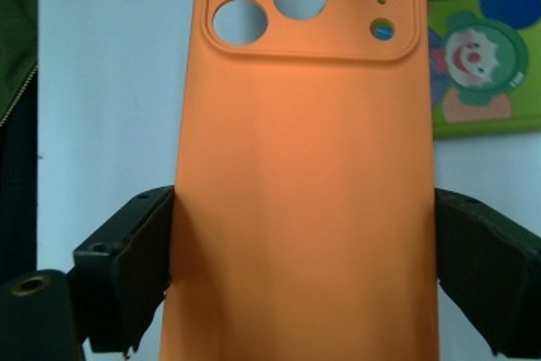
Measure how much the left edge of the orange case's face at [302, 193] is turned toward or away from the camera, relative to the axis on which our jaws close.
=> 1° away
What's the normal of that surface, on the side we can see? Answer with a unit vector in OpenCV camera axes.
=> [0.00, -0.17, -0.99]
